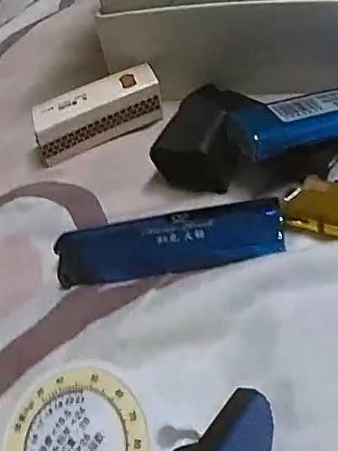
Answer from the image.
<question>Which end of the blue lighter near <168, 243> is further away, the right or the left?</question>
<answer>left</answer>
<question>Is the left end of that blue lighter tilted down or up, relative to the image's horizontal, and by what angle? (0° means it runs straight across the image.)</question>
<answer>10 deg down</answer>
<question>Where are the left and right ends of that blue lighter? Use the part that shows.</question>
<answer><56, 265> and <283, 224></answer>
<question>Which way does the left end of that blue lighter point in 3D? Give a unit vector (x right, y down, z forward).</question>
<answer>x=-0.96, y=0.16, z=0.21</answer>
